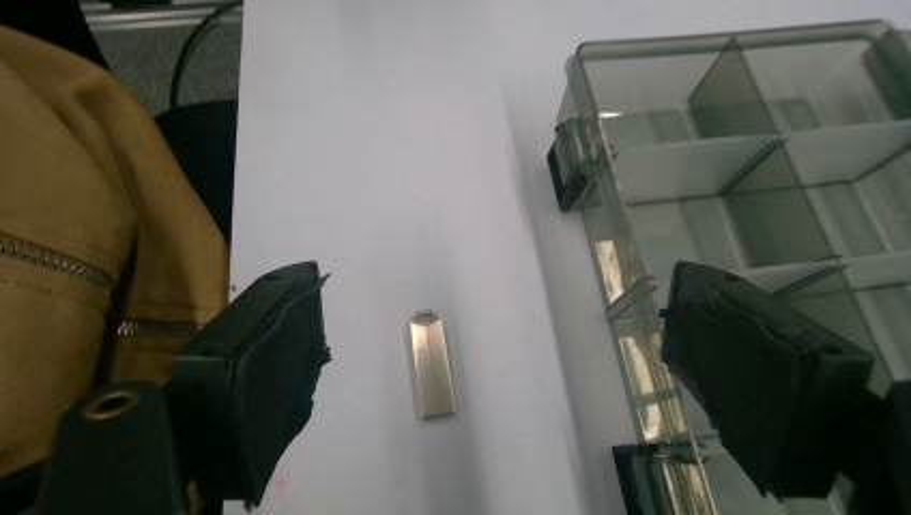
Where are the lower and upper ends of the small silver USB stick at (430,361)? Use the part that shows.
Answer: (435,415) and (425,310)
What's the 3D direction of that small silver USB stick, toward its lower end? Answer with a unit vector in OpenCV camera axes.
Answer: x=0.11, y=0.93, z=-0.34
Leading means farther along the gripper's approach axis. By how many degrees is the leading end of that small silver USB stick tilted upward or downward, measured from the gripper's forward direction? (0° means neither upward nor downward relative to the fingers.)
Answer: 52° upward
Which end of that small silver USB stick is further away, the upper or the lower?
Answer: The upper end
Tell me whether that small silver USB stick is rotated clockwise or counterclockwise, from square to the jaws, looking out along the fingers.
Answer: Counterclockwise
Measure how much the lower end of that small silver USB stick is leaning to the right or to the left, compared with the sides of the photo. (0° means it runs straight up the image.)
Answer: 5° to the right
